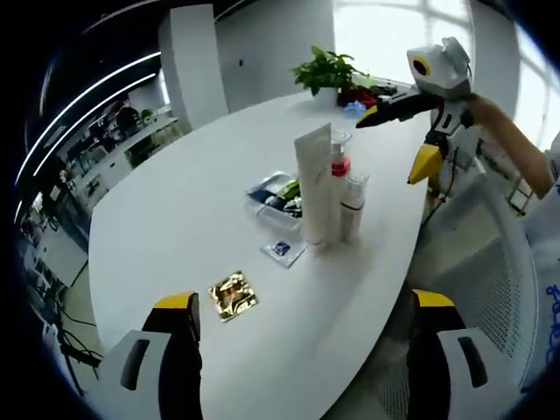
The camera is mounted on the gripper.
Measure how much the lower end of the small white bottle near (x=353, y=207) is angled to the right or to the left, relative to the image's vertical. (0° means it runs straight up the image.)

9 deg left

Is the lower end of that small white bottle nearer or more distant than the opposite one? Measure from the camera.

more distant

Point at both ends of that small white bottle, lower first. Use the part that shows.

(x=347, y=242) and (x=357, y=172)

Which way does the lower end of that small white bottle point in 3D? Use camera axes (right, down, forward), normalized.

[0.15, 0.73, 0.66]

